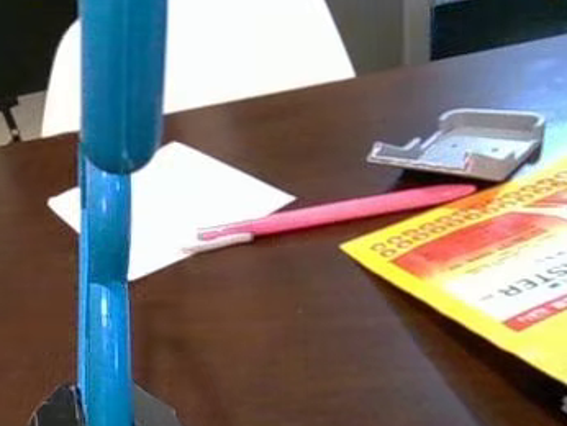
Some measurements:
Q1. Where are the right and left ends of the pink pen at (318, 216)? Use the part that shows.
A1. (475, 186) and (184, 242)

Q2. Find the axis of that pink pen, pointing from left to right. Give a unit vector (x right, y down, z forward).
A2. [0.98, -0.18, -0.02]

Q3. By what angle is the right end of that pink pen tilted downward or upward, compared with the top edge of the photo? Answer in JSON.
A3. {"direction": "up", "degrees": 11}

